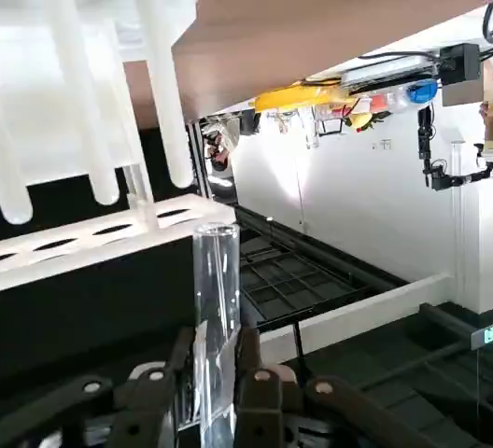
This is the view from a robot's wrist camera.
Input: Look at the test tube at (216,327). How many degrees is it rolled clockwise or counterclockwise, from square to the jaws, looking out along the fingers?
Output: CW by 2°
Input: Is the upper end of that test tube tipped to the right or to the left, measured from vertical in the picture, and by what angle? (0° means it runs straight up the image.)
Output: right by 1°
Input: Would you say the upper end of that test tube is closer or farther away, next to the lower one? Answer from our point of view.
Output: closer
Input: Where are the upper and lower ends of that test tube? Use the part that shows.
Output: (217,223) and (214,447)
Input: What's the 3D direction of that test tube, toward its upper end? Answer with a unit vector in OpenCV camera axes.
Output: (0.03, -0.99, -0.11)
